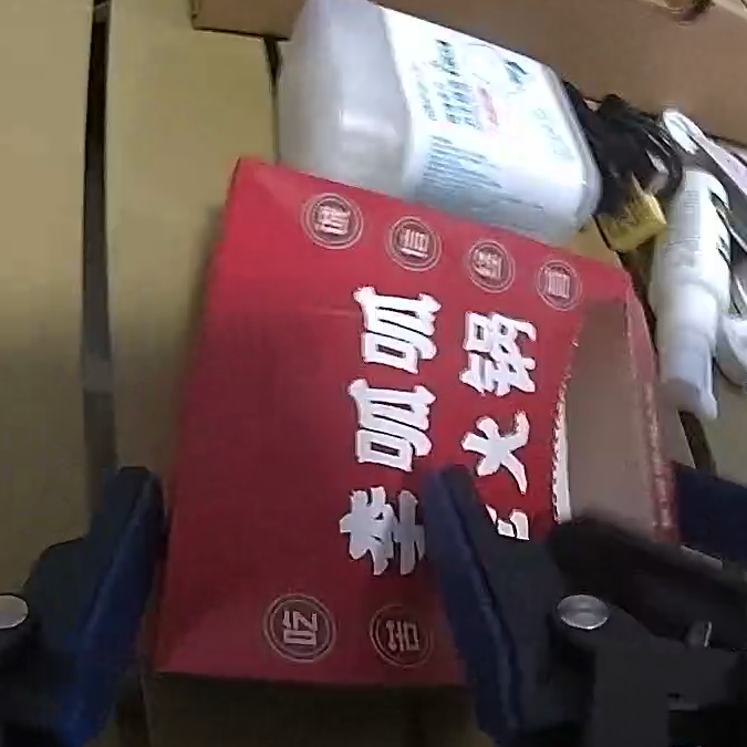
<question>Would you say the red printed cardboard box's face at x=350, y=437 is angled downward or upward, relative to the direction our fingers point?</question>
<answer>upward</answer>
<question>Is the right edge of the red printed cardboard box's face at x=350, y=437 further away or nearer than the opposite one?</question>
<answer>further away</answer>
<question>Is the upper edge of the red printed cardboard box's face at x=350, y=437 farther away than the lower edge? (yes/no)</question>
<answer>yes</answer>
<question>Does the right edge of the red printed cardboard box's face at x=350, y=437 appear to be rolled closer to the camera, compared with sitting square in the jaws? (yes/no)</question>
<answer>no</answer>
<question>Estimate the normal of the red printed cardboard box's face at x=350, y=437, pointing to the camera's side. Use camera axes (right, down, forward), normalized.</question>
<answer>(0.38, -0.33, -0.86)</answer>
